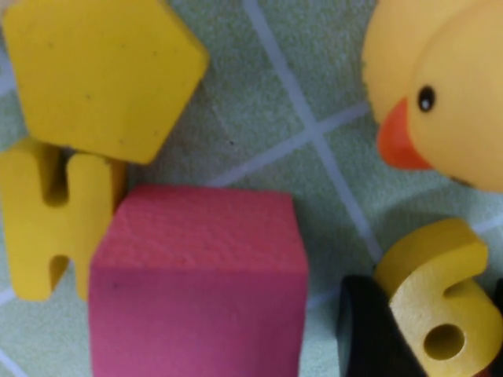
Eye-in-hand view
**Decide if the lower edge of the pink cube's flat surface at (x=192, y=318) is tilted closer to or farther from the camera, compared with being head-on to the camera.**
Farther from the camera

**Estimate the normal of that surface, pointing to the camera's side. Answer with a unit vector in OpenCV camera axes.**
[0.04, 0.30, -0.95]

